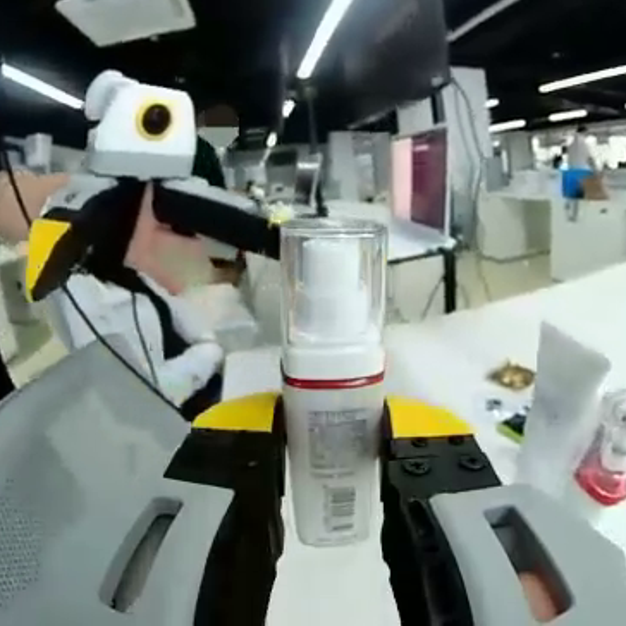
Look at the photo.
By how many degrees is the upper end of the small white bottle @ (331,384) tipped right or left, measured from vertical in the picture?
1° left
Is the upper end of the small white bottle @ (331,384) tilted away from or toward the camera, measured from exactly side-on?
toward the camera
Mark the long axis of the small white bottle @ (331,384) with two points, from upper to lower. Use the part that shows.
(330,219) and (333,546)
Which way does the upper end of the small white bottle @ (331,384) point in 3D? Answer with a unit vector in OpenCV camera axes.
[-0.01, -0.97, -0.23]
